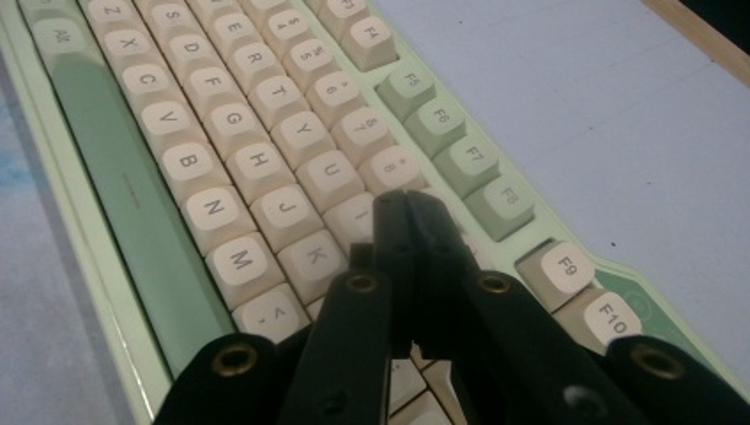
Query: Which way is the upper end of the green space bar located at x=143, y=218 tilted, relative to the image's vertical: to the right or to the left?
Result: to the left
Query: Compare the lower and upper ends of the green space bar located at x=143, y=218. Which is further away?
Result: the upper end
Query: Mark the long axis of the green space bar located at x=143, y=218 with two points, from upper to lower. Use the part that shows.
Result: x=67, y=56 and x=208, y=356
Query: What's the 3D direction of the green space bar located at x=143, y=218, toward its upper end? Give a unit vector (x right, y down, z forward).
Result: x=-0.55, y=-0.77, z=0.31
